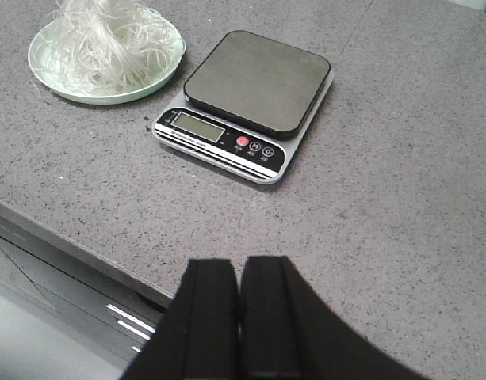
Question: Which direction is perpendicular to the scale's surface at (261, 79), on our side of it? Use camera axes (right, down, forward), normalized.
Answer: (0.08, -0.56, -0.82)

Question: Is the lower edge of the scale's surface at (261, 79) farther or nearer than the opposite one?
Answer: Nearer.

